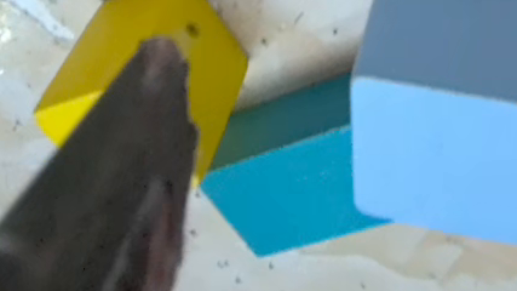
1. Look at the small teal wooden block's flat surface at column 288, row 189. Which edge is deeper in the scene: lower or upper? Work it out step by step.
Normal (right, down, forward): [-0.31, 0.76, -0.57]
Result: Lower
